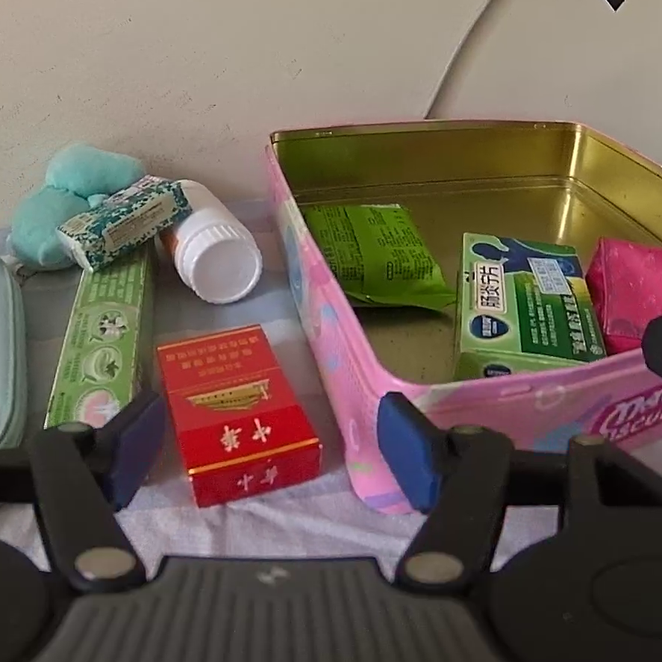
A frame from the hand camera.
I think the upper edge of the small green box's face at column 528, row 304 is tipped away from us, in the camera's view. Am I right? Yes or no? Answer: yes
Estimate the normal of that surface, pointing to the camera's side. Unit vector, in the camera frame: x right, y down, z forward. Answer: x=0.01, y=-0.79, z=-0.62
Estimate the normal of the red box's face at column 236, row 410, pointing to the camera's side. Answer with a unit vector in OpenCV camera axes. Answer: x=0.03, y=-0.78, z=-0.63
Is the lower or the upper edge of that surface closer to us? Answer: lower
